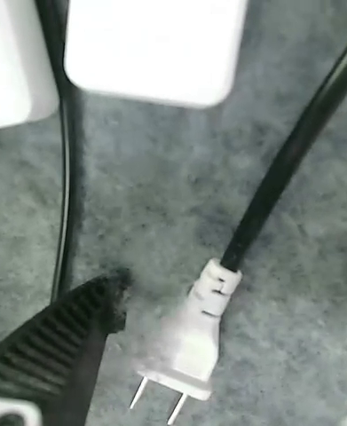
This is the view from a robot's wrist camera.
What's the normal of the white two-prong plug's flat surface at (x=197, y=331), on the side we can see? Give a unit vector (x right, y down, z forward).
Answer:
[-0.10, 0.32, -0.94]
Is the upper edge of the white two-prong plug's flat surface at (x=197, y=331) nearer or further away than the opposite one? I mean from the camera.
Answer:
Nearer.
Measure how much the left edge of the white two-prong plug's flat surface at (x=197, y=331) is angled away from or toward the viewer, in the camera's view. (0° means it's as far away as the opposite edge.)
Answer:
Away from the viewer by 4 degrees.
